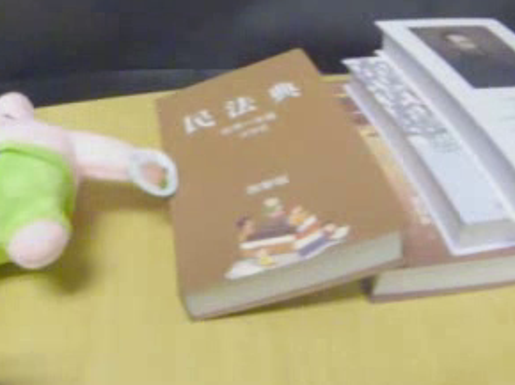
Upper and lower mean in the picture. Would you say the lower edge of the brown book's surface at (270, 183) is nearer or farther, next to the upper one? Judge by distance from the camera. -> nearer
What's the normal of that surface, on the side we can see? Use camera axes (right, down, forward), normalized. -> [-0.26, -0.70, -0.67]
